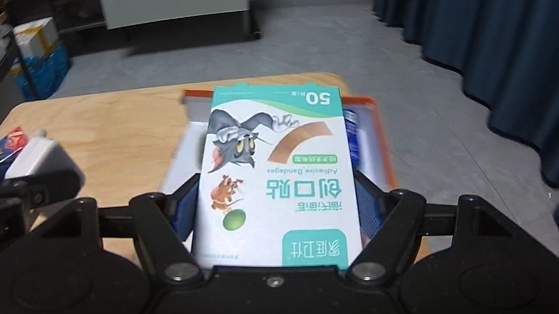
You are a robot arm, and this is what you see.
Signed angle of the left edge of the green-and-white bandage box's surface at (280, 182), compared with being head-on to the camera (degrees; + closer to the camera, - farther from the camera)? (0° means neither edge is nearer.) 1
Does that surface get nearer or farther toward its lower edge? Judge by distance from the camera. nearer
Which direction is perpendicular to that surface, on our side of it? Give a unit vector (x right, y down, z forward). [0.02, -0.52, -0.85]
